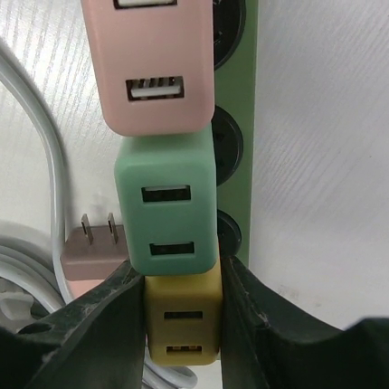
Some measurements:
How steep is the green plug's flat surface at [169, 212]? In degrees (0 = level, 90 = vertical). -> 3°.
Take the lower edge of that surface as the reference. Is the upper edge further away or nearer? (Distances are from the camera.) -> Nearer.
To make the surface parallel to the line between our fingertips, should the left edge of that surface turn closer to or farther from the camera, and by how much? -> Turn it farther from the camera by 3°.
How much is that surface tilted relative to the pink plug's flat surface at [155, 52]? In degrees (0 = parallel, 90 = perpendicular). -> 2°.
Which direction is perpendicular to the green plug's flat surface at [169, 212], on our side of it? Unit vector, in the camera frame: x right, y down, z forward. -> x=0.06, y=0.50, z=-0.86
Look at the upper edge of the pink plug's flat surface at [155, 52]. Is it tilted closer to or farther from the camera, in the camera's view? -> Closer.
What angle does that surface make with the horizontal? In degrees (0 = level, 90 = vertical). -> 3°.
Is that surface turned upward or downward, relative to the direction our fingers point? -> Up.
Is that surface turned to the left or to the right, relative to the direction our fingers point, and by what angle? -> Right by 4°.
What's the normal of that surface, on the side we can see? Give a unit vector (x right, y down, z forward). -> x=0.07, y=0.53, z=-0.85
